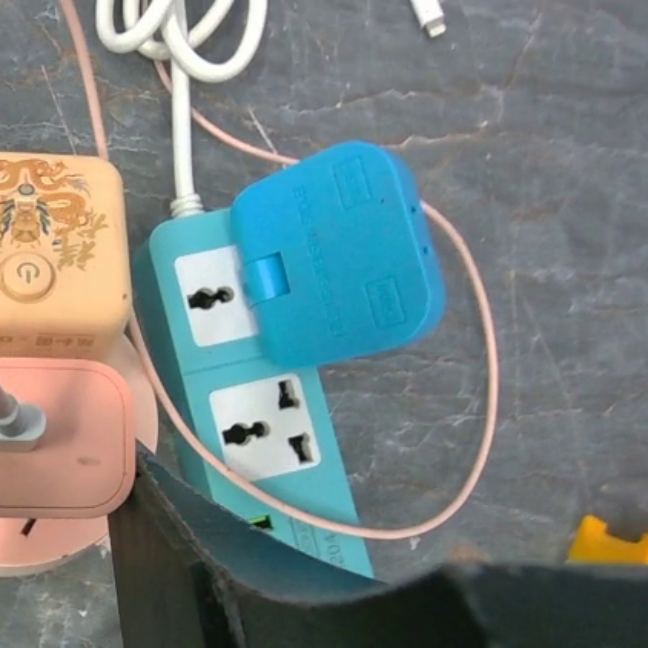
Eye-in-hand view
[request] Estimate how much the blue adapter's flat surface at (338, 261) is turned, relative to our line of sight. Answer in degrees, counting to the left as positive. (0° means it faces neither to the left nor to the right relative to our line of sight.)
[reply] 24
